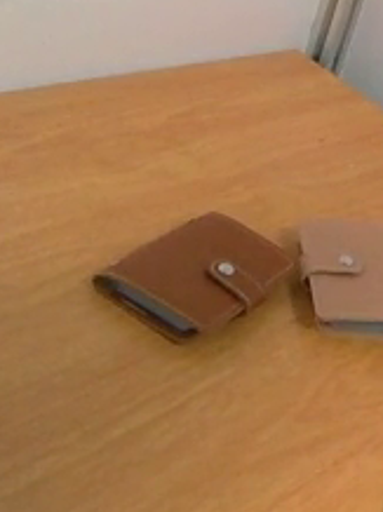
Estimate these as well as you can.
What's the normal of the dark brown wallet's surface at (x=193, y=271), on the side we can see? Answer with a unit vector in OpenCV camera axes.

(0.15, -0.78, -0.61)

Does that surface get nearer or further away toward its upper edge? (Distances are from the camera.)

Further away

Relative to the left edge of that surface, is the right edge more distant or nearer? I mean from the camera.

More distant

